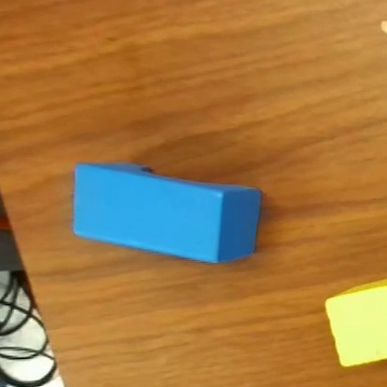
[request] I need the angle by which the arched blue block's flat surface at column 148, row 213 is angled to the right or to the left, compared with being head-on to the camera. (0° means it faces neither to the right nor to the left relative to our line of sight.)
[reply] 36° left
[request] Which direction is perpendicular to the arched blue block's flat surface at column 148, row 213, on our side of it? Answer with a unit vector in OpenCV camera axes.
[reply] x=-0.54, y=0.05, z=-0.84
